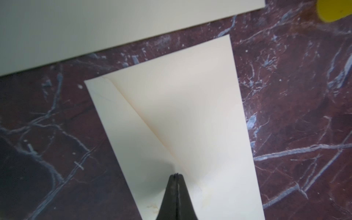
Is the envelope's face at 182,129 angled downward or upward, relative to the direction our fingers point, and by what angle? upward by 17 degrees
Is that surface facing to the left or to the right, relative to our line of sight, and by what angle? to the right by 9 degrees
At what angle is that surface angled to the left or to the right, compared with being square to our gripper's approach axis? to the right by 6 degrees
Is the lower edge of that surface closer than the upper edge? no
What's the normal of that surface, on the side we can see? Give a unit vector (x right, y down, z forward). x=0.10, y=0.17, z=-0.98
